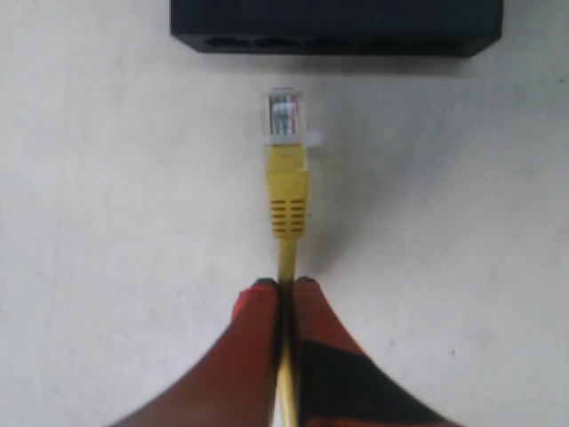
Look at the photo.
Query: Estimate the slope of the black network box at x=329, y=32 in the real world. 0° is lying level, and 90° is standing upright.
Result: 1 degree
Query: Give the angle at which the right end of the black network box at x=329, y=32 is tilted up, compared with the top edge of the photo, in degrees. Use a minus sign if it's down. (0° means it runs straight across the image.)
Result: 0
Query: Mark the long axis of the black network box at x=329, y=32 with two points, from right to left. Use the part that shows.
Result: x=500, y=32 and x=171, y=32
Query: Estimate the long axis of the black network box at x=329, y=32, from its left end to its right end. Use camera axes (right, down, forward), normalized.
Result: (0.99, 0.06, -0.14)
